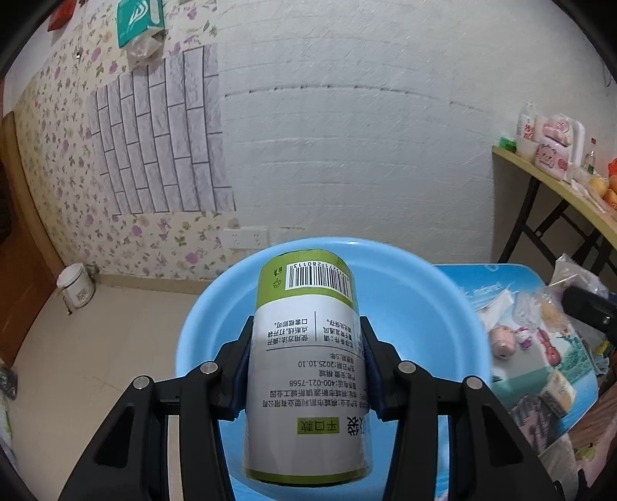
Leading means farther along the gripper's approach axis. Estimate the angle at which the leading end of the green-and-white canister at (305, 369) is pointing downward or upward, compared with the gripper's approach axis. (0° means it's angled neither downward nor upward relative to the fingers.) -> 35 degrees up
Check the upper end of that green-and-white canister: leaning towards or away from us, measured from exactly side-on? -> Away
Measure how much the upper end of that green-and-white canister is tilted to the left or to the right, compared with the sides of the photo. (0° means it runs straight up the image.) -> 0 degrees
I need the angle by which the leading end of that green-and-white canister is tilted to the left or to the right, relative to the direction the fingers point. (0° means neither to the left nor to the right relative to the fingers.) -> 1 degree right
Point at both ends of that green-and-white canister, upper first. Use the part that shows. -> (306, 249) and (304, 485)
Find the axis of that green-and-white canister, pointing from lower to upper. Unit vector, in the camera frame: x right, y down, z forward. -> [0.00, -0.74, 0.67]
